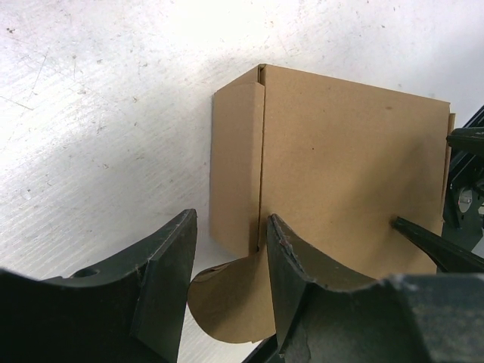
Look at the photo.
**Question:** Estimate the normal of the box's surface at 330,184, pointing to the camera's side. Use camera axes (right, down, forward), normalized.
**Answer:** [0.47, 0.12, -0.87]

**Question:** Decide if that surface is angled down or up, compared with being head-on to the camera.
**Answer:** down

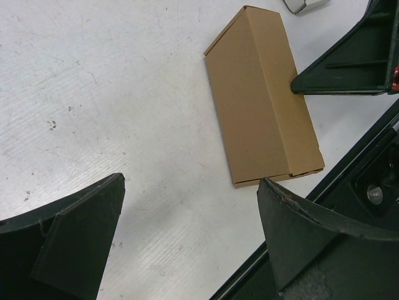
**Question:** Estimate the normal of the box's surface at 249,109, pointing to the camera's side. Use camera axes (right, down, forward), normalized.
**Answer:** [-0.87, 0.12, -0.48]

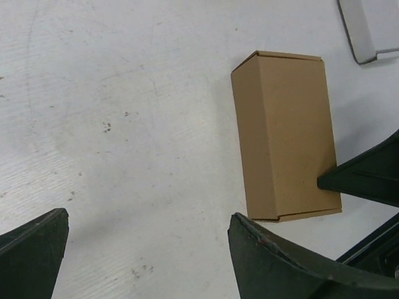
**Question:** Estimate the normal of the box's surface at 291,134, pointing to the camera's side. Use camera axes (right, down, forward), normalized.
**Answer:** [0.42, -0.19, -0.89]

